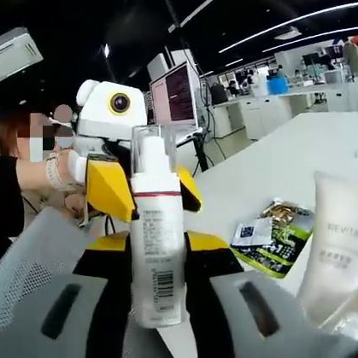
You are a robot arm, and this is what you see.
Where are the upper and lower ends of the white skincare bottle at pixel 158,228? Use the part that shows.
156,125 and 160,327
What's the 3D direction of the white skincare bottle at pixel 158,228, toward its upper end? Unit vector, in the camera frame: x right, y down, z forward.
(-0.07, -0.92, 0.38)
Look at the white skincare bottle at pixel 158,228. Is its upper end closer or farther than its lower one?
farther
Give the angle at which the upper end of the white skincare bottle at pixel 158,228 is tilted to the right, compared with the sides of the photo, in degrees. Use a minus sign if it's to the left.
-1
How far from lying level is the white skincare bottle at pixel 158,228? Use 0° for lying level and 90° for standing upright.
43 degrees
